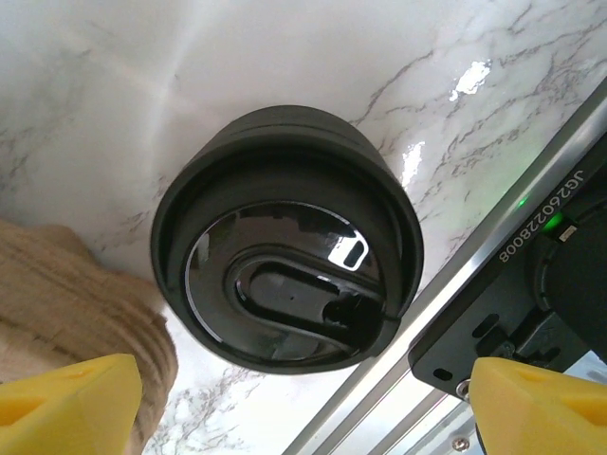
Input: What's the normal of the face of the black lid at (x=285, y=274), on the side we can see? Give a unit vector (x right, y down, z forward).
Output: x=-0.06, y=0.41, z=-0.91
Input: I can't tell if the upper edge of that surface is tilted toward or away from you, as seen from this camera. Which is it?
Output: toward me
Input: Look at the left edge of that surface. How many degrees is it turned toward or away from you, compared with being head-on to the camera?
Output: away from me by 7 degrees
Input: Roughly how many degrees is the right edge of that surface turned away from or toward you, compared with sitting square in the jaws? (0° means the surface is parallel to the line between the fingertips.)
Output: toward me by 3 degrees
